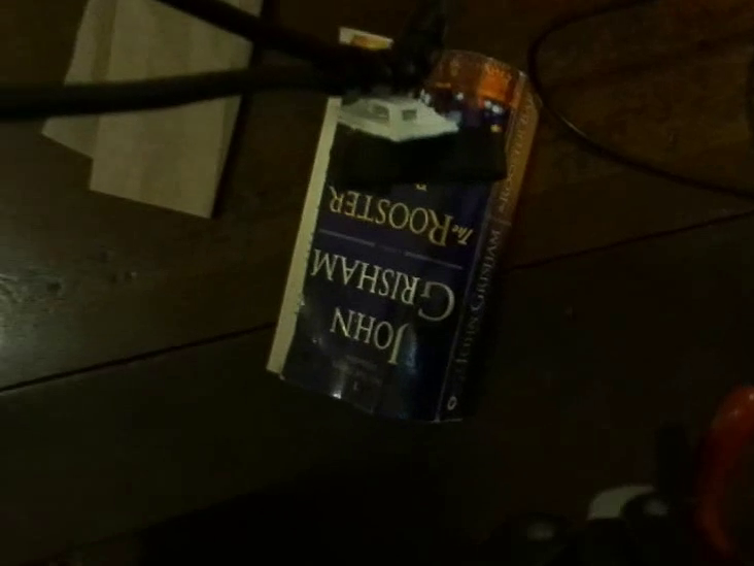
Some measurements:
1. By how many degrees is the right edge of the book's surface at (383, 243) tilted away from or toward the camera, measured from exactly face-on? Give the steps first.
Normal (right, down, forward): (-0.65, -0.12, -0.75)
Result: Toward the camera by 40 deg
